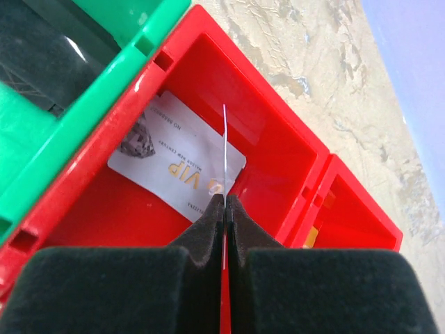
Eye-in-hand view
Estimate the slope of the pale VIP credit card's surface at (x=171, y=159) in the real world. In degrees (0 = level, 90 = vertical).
2 degrees
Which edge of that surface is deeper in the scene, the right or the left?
right
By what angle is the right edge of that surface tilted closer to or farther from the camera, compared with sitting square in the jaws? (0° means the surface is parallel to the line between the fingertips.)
31 degrees farther
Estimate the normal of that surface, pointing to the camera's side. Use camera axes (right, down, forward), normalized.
x=0.50, y=0.05, z=-0.86
